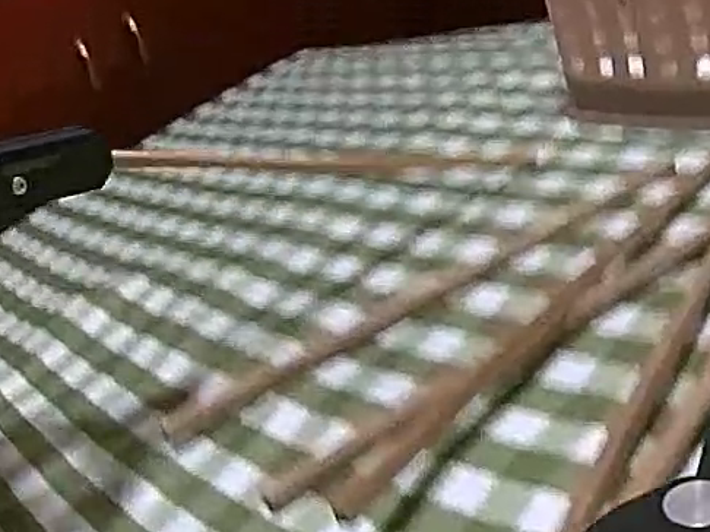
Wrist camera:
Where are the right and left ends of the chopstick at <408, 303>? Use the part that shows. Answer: <658, 171> and <165, 434>
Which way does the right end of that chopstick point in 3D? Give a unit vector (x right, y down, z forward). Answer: (0.89, -0.44, 0.11)
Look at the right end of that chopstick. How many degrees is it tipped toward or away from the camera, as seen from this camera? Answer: Away from the camera by 9°.
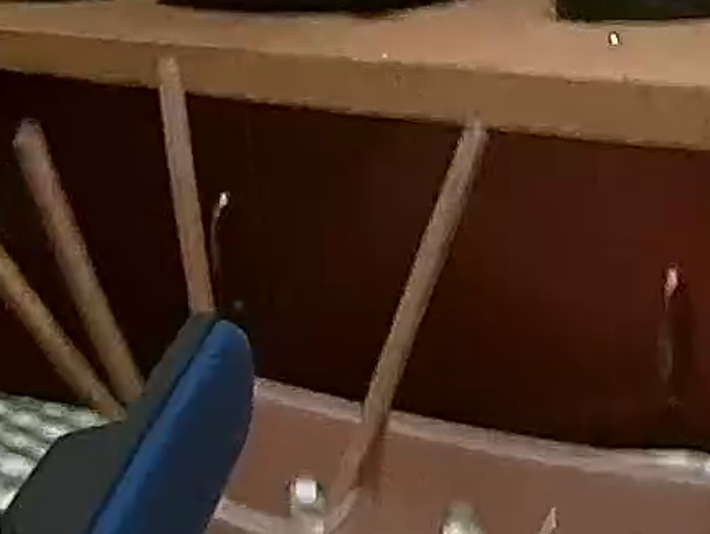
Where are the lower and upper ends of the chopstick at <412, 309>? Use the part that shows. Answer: <345, 495> and <480, 122>
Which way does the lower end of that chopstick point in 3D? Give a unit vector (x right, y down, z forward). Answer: (-0.33, 0.91, 0.24)
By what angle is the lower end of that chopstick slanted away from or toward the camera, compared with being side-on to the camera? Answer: Away from the camera by 15°.
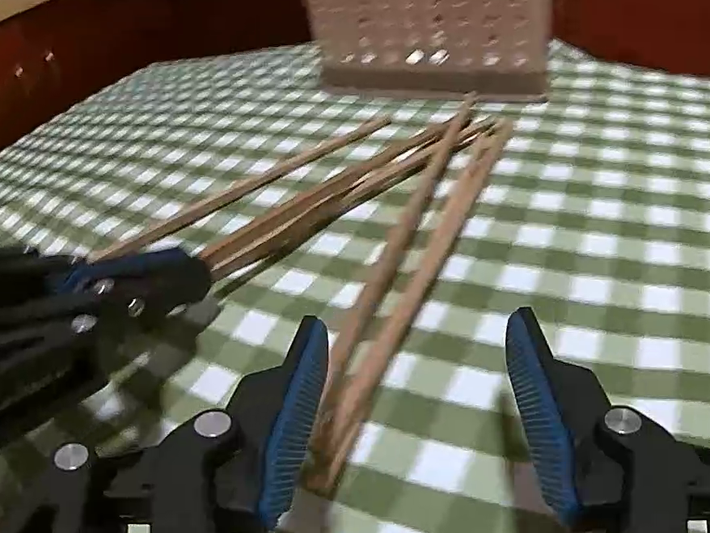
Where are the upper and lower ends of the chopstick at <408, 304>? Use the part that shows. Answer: <503, 117> and <309, 487>
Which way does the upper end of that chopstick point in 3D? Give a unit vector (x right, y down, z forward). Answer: (0.43, -0.63, 0.64)
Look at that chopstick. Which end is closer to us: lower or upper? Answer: The lower end.
